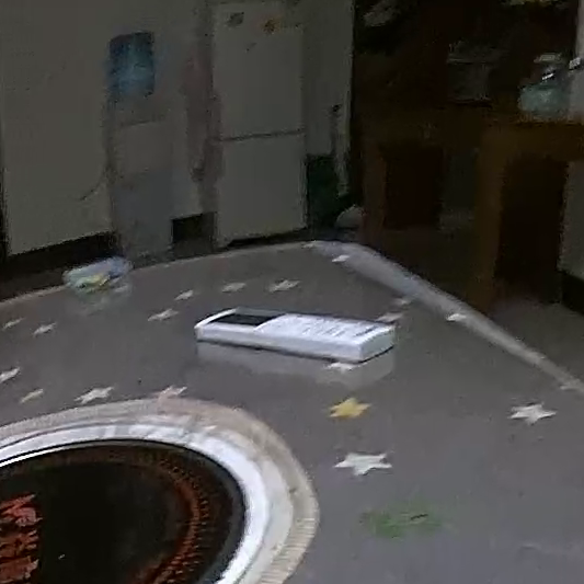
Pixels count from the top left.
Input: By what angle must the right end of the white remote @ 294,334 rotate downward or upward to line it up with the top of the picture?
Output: Turn it upward by 8 degrees
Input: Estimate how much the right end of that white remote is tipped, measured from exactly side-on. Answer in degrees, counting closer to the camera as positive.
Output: 38
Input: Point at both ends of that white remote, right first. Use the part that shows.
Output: 393,349 and 195,323
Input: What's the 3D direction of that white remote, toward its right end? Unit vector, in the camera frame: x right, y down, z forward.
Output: x=0.78, y=0.10, z=-0.62
